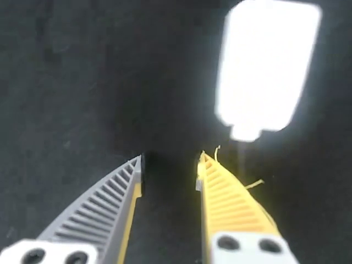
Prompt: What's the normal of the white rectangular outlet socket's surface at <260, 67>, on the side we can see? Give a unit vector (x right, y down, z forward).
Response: x=0.05, y=0.19, z=-0.98

